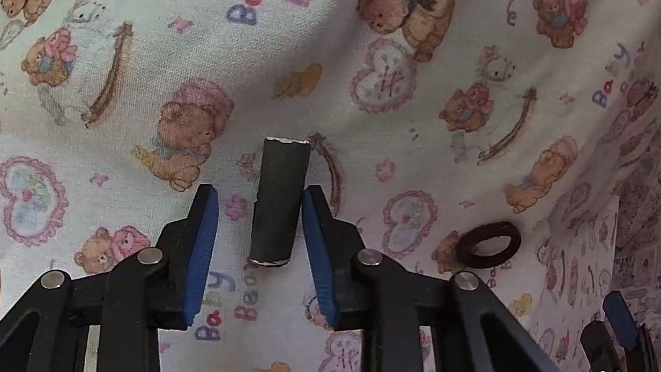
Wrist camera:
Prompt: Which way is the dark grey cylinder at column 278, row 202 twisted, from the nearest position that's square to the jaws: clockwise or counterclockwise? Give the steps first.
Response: Ends: upper column 288, row 138; lower column 267, row 267
Axis, lower to upper (right, down, forward): (0.16, -0.97, -0.17)
Fingers: (-0.21, -0.48, 0.85)
Result: Clockwise.

